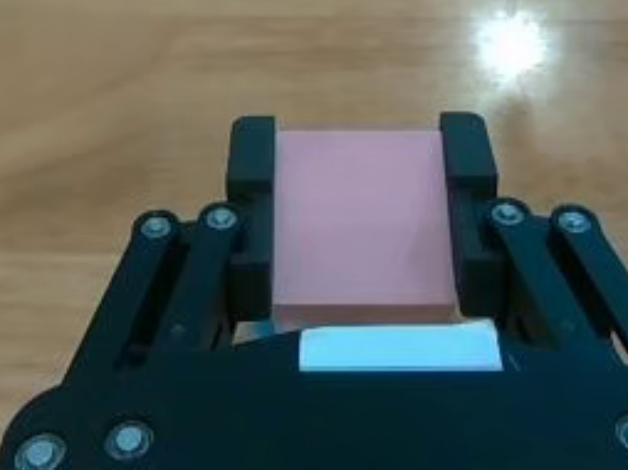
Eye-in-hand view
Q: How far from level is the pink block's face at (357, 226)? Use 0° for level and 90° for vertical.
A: 5°.
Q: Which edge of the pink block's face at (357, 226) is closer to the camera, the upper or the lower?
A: The lower edge.
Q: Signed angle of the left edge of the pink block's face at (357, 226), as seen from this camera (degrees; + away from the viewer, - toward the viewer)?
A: 1
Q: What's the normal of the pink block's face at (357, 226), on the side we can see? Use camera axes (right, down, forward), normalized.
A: x=-0.04, y=-0.44, z=-0.90
